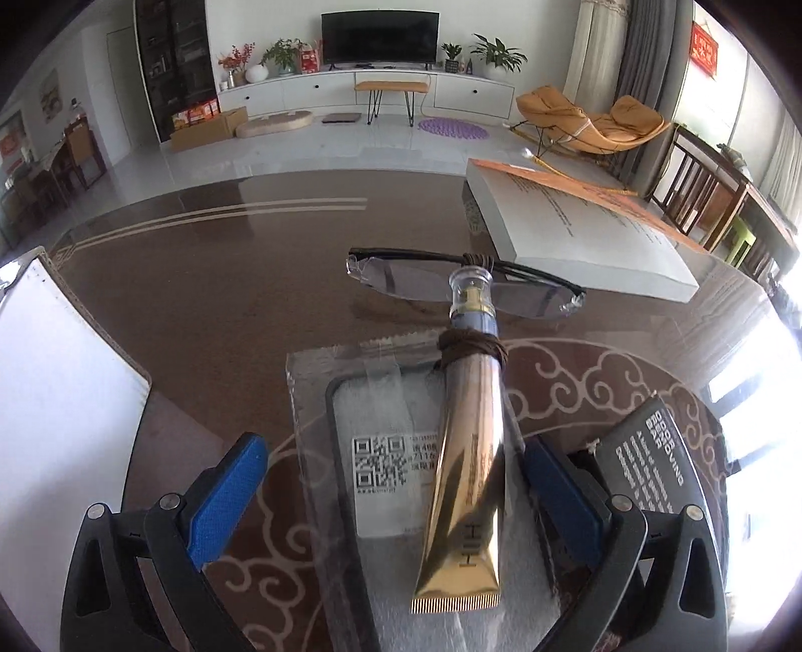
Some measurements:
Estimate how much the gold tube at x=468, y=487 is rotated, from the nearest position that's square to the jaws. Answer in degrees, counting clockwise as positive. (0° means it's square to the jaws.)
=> 8
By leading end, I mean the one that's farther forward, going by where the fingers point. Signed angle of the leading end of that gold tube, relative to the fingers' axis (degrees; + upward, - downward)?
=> 51
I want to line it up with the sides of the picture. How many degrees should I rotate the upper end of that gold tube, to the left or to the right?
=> Turn it 5 degrees to the left.
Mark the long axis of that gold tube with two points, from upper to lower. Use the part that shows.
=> x=473, y=354 and x=451, y=616
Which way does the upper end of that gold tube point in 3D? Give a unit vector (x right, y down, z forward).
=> [0.09, -0.88, 0.47]
